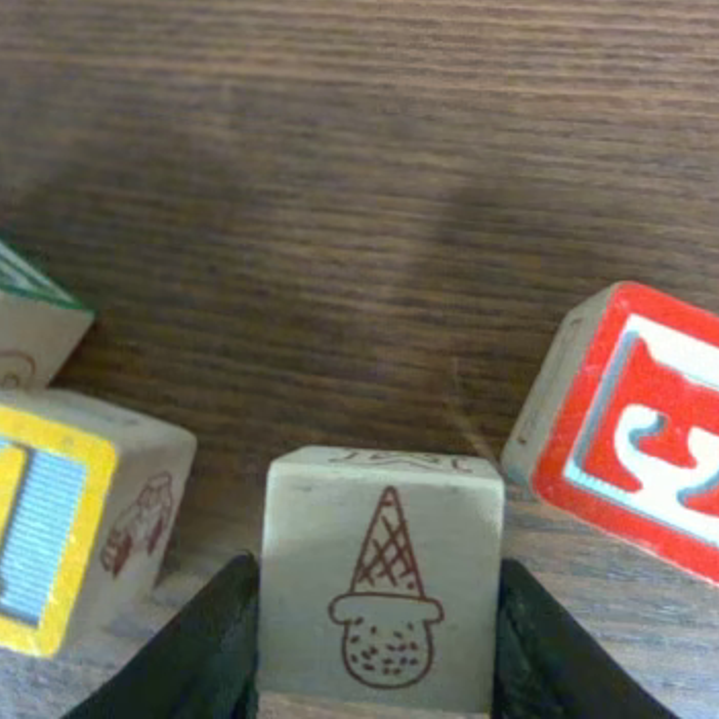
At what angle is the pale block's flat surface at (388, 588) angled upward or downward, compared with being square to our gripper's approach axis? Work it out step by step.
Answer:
Normal (right, down, forward): [-0.13, 0.01, -0.99]
Fingers: [0.02, -0.43, 0.90]
Result: Up by 25 degrees
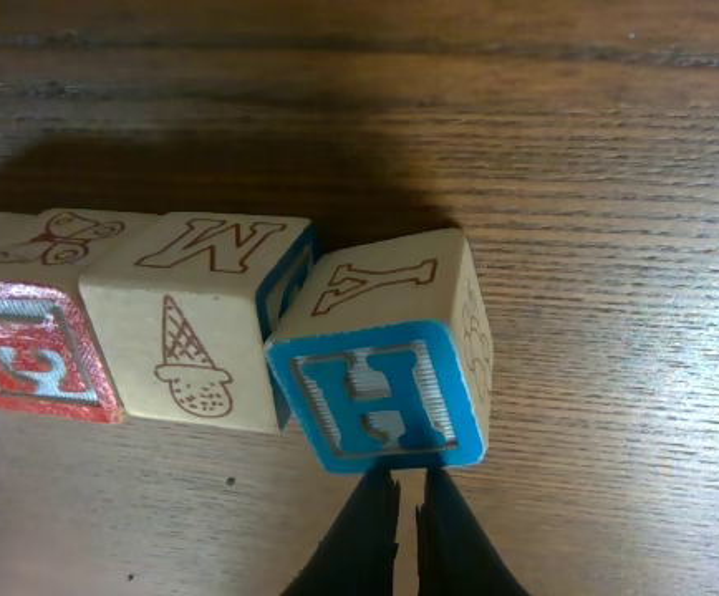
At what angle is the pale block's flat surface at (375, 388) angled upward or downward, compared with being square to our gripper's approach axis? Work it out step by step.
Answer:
Normal (right, down, forward): [-0.21, 0.48, -0.85]
Fingers: [0.08, -0.42, 0.90]
Result: Down by 4 degrees
